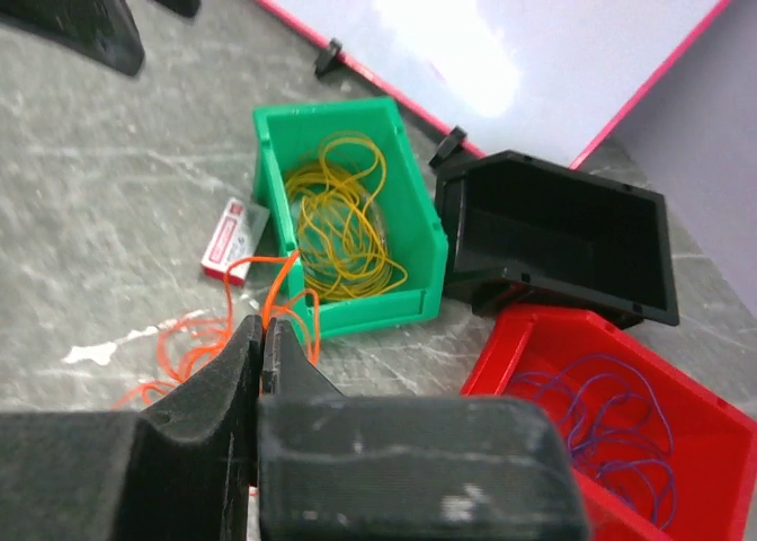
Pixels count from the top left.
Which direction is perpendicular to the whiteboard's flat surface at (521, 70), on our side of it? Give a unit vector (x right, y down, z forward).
(-0.20, 0.06, -0.98)
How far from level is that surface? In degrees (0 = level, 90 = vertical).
40 deg
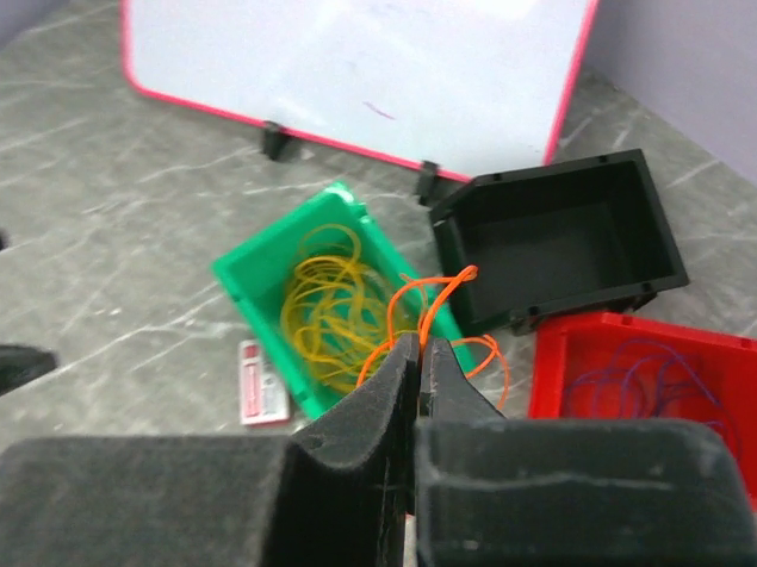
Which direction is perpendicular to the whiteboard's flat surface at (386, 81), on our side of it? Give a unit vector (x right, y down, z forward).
(-0.36, 0.33, -0.88)
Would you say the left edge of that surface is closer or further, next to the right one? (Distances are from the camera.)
further
